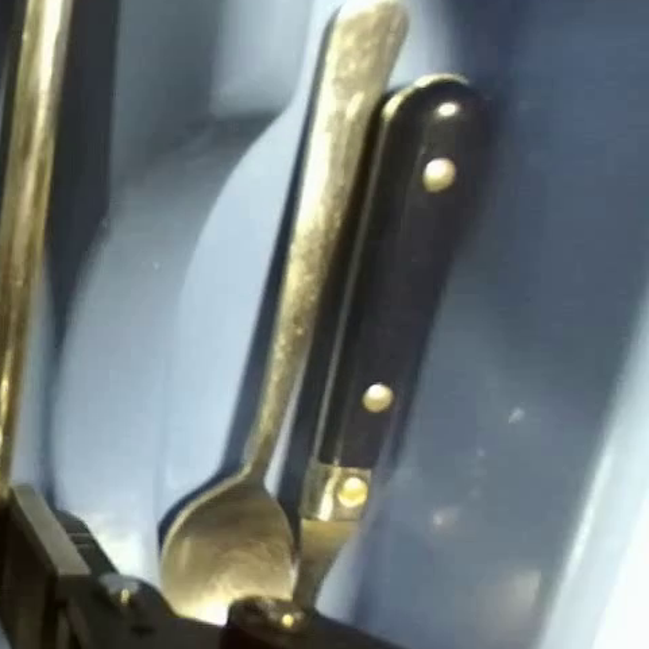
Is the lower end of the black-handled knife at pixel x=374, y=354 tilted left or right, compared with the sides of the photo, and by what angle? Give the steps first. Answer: Ends: lower x=306, y=604; upper x=449, y=74
Result: 15 degrees left
